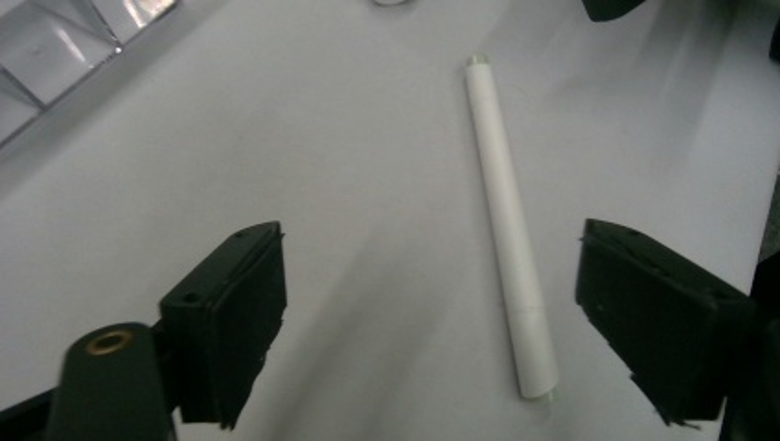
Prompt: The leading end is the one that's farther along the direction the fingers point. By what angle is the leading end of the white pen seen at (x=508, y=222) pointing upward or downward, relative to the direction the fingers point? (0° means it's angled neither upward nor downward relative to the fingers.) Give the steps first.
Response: Ends: upper (x=474, y=55); lower (x=544, y=397)
Axis, lower to upper (right, down, forward): x=-0.07, y=-0.92, z=0.39
Fingers: x=0.00, y=-0.30, z=0.95
Result: 49 degrees up

